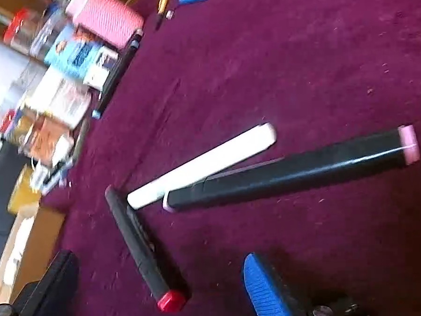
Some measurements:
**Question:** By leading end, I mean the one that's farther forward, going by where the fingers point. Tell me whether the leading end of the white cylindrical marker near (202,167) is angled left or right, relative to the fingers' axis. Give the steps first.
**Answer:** Ends: left (128,202); right (275,131)
Axis, right to left (right, down, forward): x=-0.74, y=0.37, z=0.56
Fingers: x=-0.17, y=-0.19, z=0.97
Result: Left.

